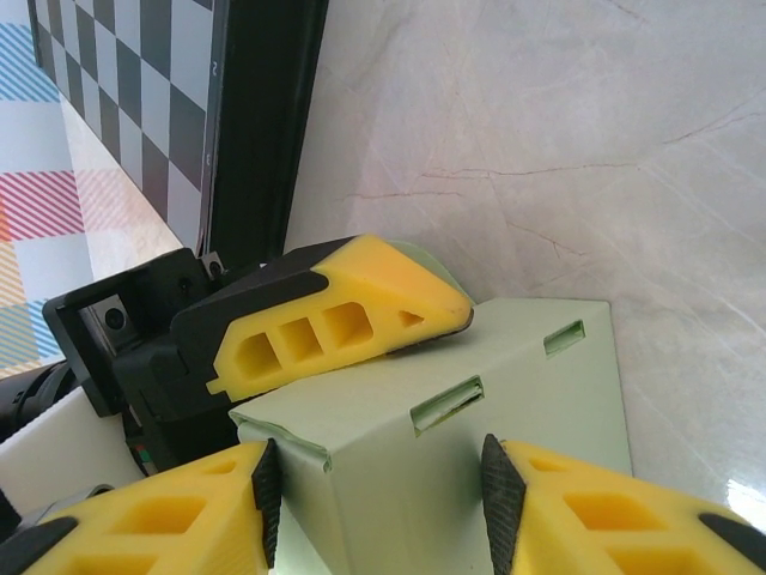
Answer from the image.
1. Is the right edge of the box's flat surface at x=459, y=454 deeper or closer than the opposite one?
deeper
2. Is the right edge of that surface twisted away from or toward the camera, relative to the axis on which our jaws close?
away
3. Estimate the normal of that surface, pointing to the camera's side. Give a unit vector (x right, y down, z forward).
[0.62, -0.03, -0.78]
